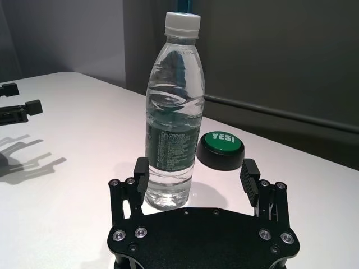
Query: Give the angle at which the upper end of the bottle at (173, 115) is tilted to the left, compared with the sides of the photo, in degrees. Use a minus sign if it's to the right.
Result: -4
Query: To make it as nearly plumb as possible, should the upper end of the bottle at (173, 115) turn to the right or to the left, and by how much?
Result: 0°.
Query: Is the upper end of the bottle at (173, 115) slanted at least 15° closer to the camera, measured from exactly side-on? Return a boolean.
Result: True
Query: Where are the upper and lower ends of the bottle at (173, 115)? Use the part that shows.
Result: (181, 13) and (166, 210)
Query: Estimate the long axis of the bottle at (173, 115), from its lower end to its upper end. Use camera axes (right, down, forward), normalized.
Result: (0.08, -0.91, -0.41)
